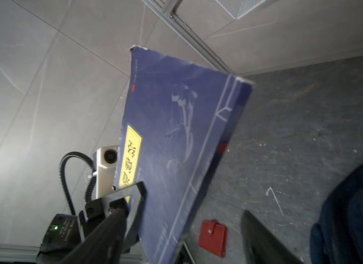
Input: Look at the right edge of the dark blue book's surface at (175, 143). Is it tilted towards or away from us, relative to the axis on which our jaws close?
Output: Towards us
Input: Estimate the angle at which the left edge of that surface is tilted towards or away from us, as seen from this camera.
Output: Away from us by 52°
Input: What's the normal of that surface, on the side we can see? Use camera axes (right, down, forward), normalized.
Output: (-0.76, 0.06, -0.65)
